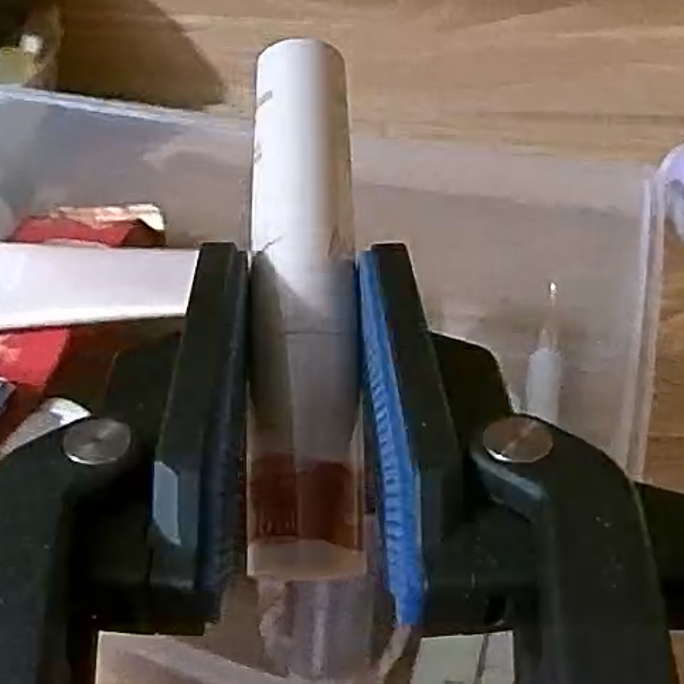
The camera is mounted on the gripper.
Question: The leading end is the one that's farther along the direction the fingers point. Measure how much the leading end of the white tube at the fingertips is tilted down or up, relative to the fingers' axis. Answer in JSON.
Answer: {"direction": "up", "degrees": 38}

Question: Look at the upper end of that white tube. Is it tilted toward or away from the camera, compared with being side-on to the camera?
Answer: away

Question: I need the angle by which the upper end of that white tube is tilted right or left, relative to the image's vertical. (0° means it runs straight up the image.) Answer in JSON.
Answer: {"direction": "left", "degrees": 2}

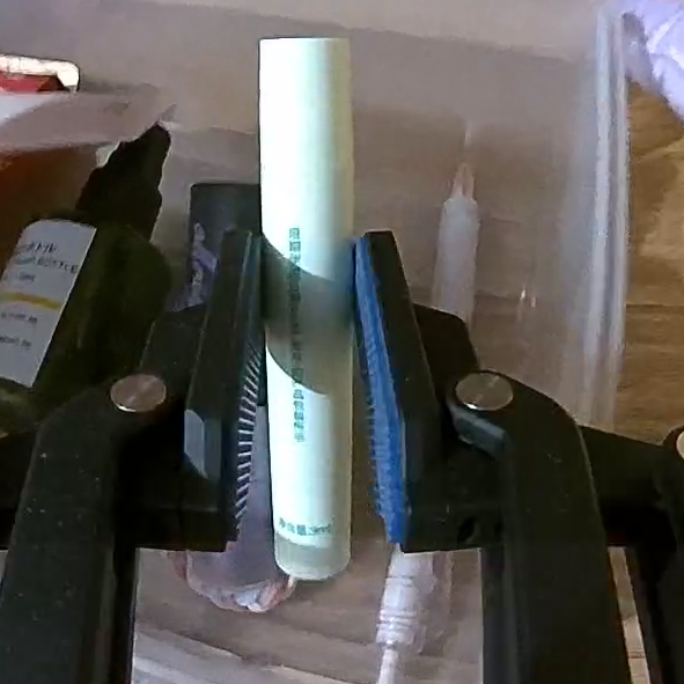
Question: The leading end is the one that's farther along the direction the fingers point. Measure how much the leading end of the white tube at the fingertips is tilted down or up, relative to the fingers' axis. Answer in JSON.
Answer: {"direction": "up", "degrees": 68}

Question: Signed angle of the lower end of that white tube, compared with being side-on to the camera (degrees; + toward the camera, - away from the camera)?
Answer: -13

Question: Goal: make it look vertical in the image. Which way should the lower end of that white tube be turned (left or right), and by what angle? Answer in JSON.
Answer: {"turn": "none", "degrees": 0}

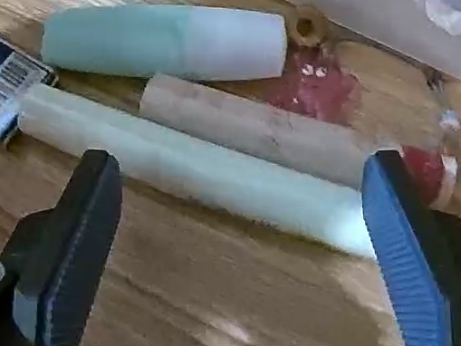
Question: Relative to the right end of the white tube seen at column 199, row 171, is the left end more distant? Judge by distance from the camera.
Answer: yes

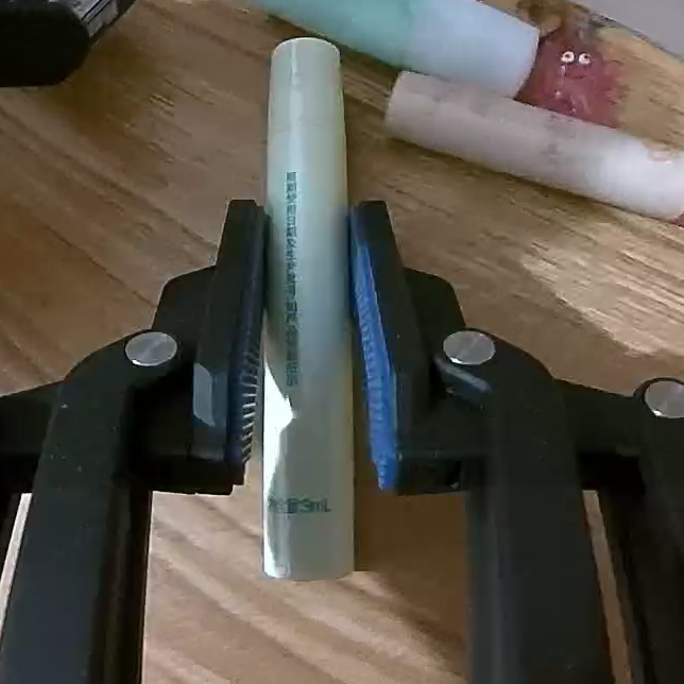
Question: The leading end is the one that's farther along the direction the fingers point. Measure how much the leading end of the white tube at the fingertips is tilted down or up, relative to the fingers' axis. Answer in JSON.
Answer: {"direction": "up", "degrees": 45}

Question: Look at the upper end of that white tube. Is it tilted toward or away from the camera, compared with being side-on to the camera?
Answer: away

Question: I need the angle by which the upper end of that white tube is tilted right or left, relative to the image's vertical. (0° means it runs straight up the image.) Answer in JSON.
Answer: {"direction": "left", "degrees": 1}

